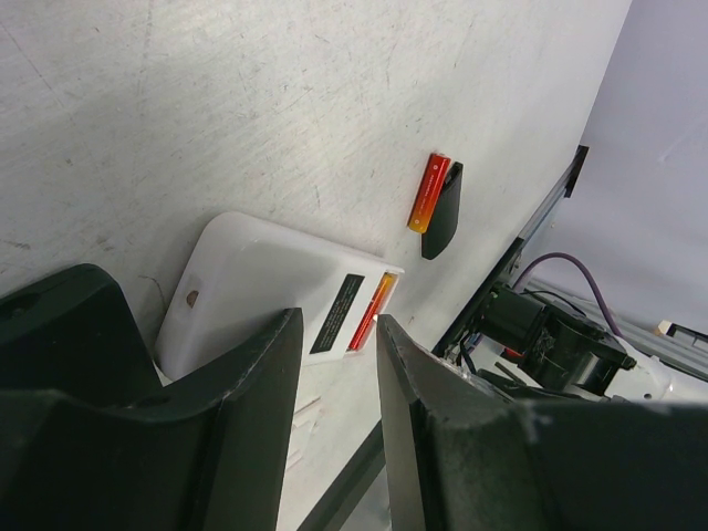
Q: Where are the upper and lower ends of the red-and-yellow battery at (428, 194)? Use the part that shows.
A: (440, 155) and (416, 231)
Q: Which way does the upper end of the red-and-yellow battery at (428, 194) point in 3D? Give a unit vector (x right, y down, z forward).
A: (0.24, -0.89, -0.38)
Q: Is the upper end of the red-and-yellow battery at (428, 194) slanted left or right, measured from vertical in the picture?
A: Right.
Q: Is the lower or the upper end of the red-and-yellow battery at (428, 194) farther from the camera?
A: Lower.
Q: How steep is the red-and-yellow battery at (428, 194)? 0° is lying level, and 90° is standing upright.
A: 1 degree.
